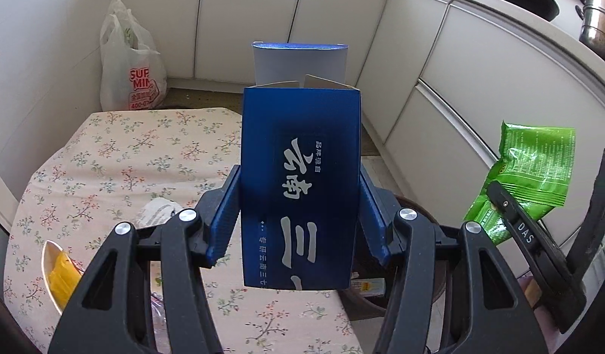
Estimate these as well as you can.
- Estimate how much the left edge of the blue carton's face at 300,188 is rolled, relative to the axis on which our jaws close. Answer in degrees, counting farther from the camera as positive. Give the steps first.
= Normal (right, down, forward): [-0.01, 0.16, -0.99]
Line between the fingertips: [1.00, 0.00, 0.03]
Result: 2
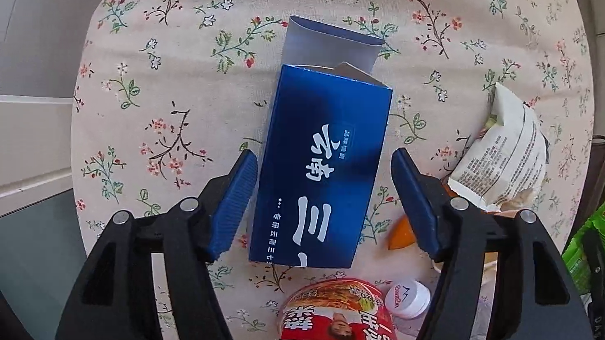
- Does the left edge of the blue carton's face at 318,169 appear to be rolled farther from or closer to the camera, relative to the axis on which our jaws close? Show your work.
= Normal (right, down, forward): [0.08, 0.28, -0.96]
Line between the fingertips: [1.00, 0.02, -0.07]
Result: Closer
